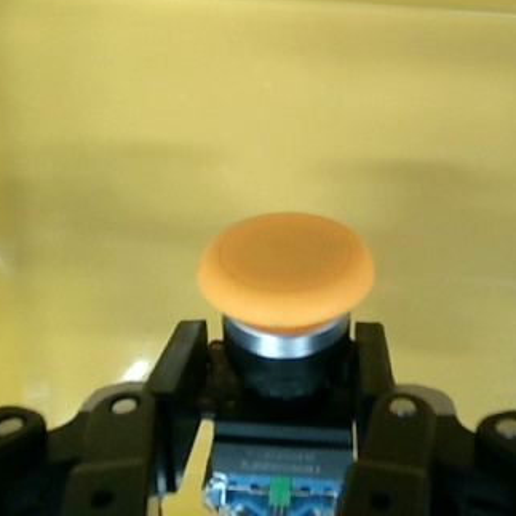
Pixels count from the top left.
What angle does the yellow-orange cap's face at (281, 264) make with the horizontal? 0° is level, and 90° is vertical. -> 81°
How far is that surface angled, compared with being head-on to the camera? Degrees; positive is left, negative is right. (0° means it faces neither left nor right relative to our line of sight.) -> 6
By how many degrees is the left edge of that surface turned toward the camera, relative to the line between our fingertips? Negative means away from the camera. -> -1
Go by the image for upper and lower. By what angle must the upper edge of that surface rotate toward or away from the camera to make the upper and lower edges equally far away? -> turn it 49° toward the camera
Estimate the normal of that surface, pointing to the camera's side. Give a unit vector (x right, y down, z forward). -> x=-0.09, y=-0.76, z=-0.64
